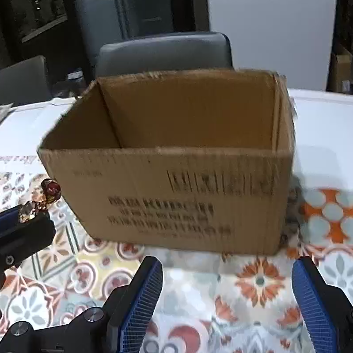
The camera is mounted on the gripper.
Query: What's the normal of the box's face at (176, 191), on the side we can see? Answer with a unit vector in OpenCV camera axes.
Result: (-0.23, 0.72, -0.66)
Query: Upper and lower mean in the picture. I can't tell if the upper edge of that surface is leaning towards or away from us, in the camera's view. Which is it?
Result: Towards us
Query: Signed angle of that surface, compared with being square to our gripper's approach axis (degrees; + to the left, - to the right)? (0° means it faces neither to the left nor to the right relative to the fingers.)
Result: 7
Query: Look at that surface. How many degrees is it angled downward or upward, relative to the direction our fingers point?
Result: 34 degrees downward
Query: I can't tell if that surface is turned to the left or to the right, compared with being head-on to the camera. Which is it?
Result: To the left
